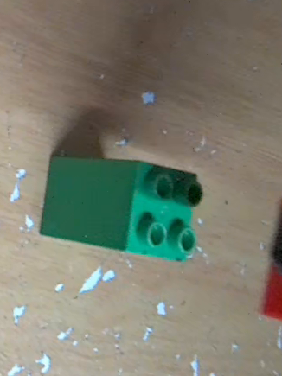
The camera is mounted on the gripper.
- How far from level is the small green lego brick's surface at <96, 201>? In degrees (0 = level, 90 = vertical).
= 88°
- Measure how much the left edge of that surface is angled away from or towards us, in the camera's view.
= away by 40°
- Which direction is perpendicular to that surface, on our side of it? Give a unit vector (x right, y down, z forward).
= [-0.60, -0.09, -0.80]
